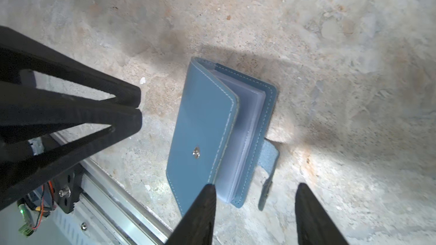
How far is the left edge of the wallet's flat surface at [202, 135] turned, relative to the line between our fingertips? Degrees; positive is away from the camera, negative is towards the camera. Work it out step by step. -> Normal (right, down, forward): x=-0.84, y=0.03, z=-0.54
Line between the fingertips: x=0.99, y=0.01, z=-0.16
Result: 48
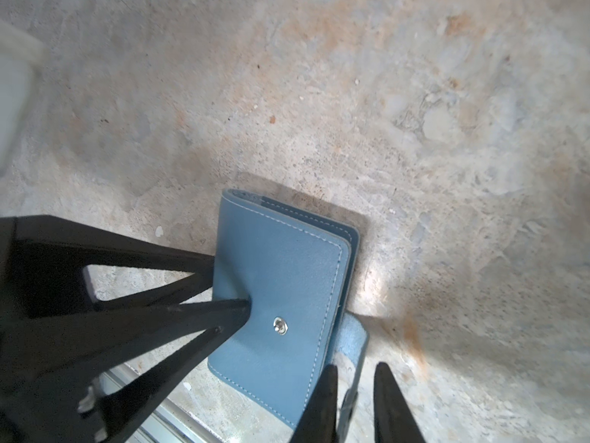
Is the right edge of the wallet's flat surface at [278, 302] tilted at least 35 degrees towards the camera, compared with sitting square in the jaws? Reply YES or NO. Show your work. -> Normal (right, down, forward): x=-0.57, y=0.12, z=-0.81
Line between the fingertips: x=0.98, y=-0.01, z=-0.21
Result: NO
